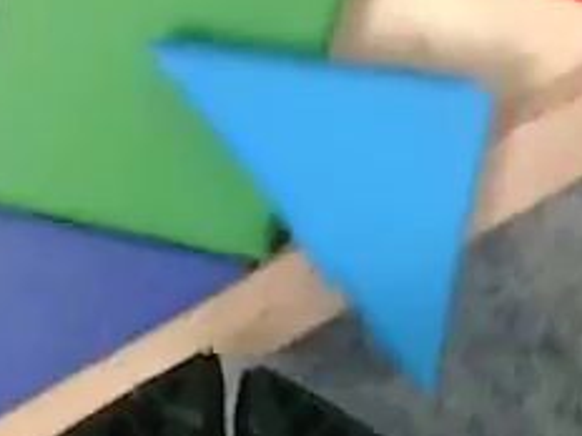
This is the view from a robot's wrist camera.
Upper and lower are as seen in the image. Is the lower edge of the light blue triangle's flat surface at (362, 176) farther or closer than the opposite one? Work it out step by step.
Normal (right, down, forward): (0.10, 0.28, -0.96)
Result: Farther
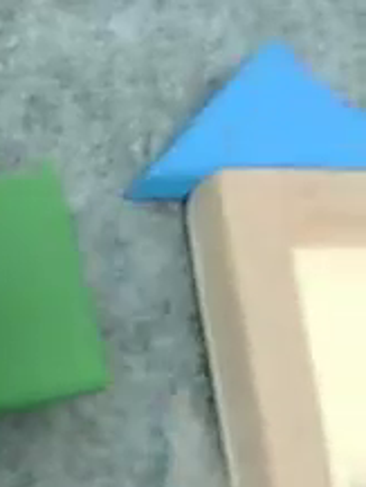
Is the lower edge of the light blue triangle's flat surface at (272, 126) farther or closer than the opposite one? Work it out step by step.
Normal (right, down, forward): (0.49, -0.33, -0.81)
Result: Closer
